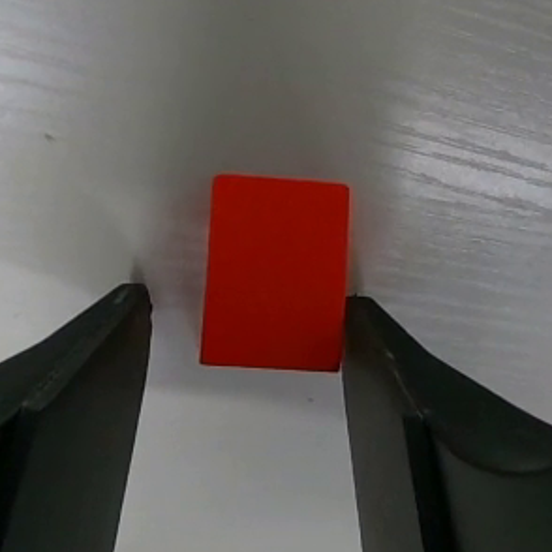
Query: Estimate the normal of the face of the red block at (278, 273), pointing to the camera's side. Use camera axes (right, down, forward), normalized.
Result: [0.00, 0.27, -0.96]
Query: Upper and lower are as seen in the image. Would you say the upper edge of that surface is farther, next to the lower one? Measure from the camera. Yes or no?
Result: No
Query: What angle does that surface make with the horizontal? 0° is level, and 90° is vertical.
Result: 25 deg
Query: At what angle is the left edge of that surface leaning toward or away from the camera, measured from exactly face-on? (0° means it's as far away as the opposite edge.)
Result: 0 deg
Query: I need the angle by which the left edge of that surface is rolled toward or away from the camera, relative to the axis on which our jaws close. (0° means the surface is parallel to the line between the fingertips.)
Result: 0 deg
